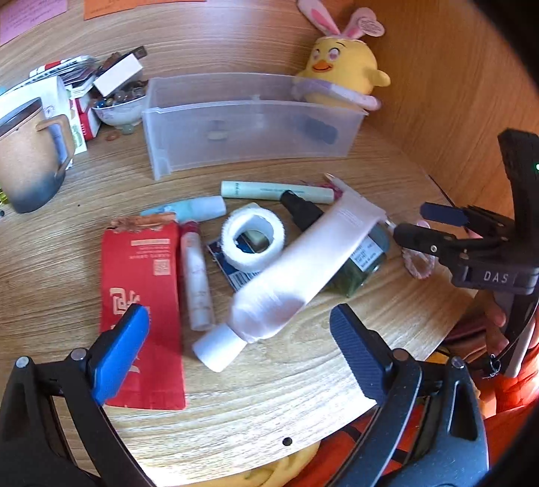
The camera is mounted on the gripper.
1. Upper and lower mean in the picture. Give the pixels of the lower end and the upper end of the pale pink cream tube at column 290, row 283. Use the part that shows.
column 204, row 364 and column 366, row 194
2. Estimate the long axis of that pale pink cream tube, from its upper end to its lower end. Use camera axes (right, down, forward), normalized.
[-0.68, 0.65, -0.33]
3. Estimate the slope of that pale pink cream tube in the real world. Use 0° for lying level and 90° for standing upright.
14°
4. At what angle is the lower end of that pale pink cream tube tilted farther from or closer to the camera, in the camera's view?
21° closer
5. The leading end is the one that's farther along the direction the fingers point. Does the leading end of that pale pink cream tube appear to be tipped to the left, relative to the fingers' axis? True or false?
false
